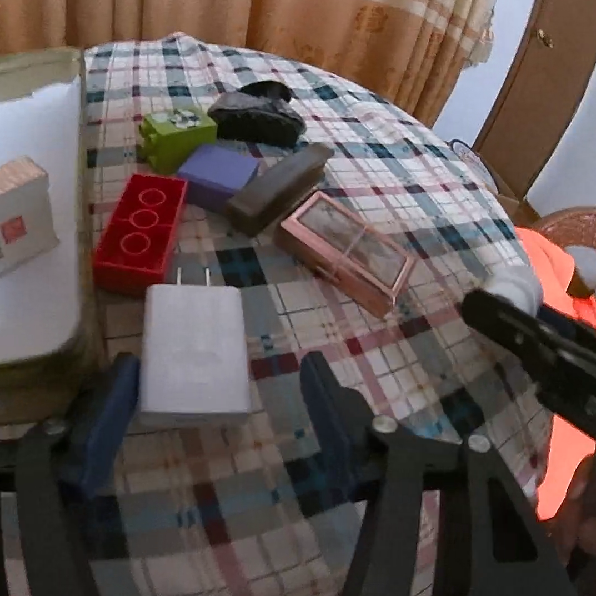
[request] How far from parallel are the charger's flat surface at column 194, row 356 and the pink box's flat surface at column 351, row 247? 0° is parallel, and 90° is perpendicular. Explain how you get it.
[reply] Normal (right, down, forward): (0.13, -0.59, -0.80)
Other normal: (0.30, -0.50, -0.81)
Result: 11°
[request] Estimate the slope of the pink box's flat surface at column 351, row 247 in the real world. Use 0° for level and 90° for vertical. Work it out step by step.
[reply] Normal (right, down, forward): (0.30, -0.50, -0.81)
Up: (0.25, -0.60, -0.76)
Result: 7°
